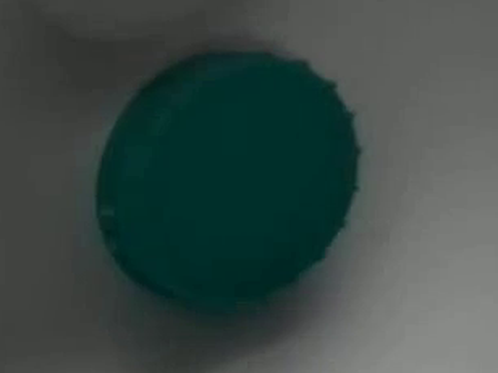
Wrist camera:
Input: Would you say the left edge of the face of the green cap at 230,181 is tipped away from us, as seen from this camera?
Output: No.
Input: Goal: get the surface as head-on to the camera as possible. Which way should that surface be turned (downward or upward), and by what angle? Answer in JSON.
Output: {"turn": "up", "degrees": 4}
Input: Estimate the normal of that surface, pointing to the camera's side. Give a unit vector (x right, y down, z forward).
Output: (0.51, 0.06, -0.86)
